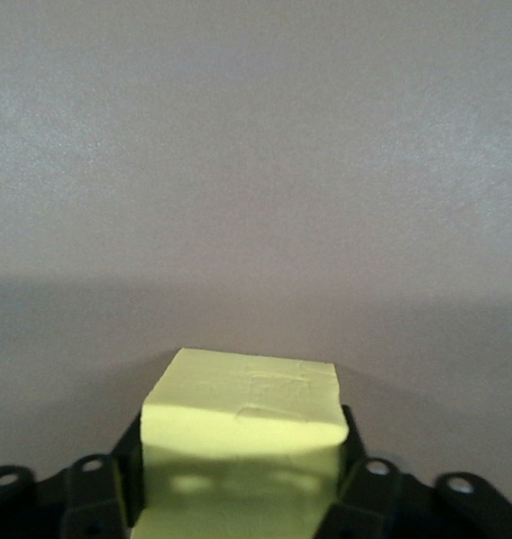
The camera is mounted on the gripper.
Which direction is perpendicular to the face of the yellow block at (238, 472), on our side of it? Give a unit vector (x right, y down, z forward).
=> x=-0.06, y=0.07, z=-1.00
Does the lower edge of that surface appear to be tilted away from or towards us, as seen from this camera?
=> away
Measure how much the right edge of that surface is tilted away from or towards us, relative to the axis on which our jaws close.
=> 1° towards
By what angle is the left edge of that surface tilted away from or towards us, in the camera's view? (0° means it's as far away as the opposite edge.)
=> 6° away
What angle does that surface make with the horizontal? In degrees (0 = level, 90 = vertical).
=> 2°
